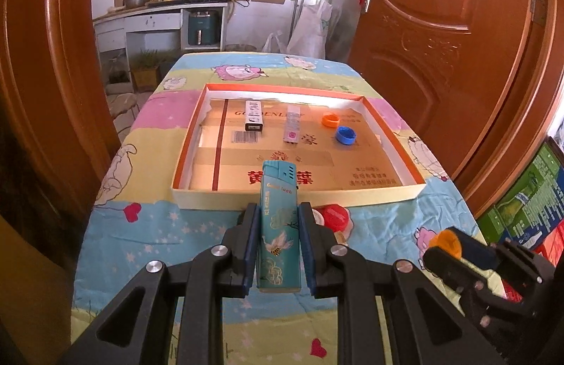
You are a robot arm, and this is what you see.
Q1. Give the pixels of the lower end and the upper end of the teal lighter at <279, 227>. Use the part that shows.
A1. <279, 292> and <279, 160>

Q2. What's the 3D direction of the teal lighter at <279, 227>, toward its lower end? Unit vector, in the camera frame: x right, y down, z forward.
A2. [0.00, 0.88, -0.48]

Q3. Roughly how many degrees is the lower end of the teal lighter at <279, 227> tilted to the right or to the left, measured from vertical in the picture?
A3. 0°

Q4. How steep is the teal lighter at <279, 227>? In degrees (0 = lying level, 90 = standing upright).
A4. 10°

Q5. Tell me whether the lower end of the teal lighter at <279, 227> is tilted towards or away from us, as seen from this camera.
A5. towards us

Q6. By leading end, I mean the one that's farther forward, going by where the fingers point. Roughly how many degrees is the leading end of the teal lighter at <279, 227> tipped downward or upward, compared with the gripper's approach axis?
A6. 38° upward

